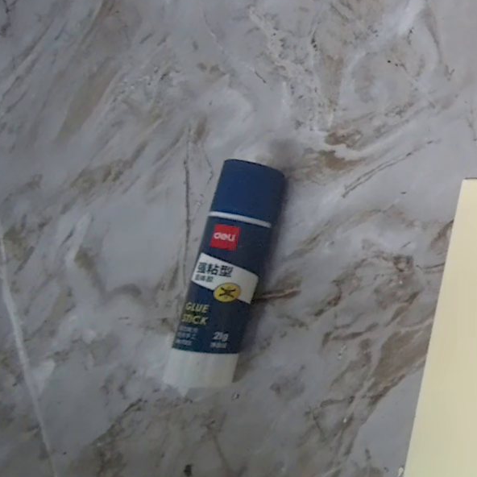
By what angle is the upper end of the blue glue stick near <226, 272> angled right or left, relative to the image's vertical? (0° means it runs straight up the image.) right by 16 degrees
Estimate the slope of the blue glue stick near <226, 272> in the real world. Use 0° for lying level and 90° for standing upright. 1 degree
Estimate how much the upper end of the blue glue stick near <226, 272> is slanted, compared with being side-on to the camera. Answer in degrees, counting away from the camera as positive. 1
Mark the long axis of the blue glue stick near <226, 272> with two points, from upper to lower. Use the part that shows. <257, 163> and <192, 389>
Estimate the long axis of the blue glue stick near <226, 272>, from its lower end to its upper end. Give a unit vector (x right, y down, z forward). (0.23, -0.97, 0.06)
